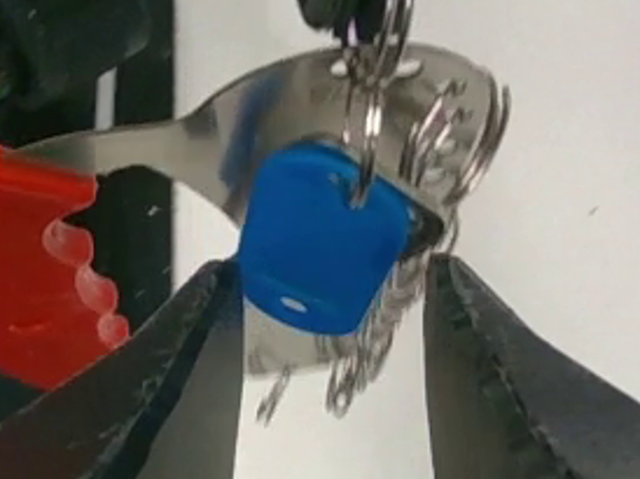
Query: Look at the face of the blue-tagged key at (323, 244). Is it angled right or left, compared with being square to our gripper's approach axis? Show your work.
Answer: Normal (right, down, forward): x=-0.18, y=0.41, z=-0.90
Fingers: x=0.01, y=-0.82, z=0.57
Result: Left
